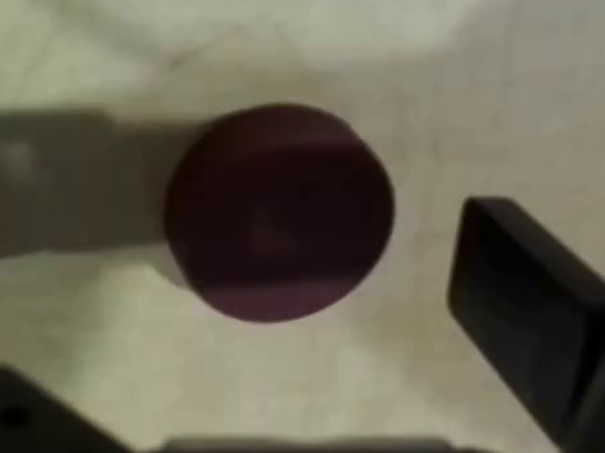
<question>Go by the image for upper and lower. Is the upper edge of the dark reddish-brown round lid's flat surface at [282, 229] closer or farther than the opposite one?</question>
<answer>Closer.</answer>
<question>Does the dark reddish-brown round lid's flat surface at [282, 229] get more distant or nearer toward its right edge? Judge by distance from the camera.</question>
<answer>More distant.</answer>
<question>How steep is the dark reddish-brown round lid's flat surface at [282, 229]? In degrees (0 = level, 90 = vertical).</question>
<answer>7 degrees.</answer>
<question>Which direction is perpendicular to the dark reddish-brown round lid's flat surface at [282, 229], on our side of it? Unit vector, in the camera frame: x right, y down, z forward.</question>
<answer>x=0.29, y=0.44, z=-0.85</answer>
